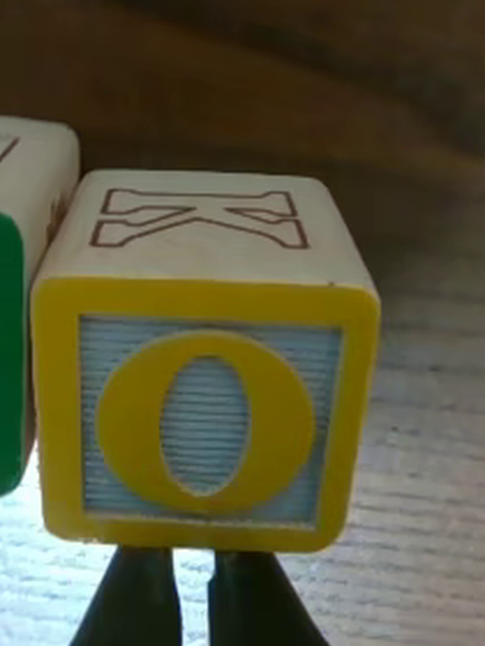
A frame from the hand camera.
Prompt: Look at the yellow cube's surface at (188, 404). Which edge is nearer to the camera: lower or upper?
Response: Upper

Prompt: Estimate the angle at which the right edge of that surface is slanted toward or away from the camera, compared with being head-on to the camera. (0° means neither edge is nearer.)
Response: 1° away

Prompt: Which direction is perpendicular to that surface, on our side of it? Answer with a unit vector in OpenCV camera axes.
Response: [0.09, 0.41, -0.91]

